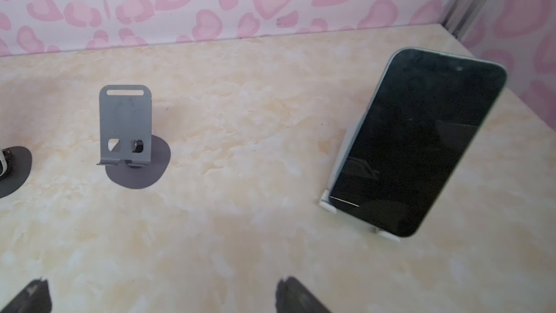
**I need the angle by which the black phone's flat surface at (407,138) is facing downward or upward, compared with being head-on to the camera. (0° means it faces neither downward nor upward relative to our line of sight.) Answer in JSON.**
{"direction": "down", "degrees": 11}

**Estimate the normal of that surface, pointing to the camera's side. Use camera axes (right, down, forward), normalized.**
x=-0.18, y=0.24, z=-0.95

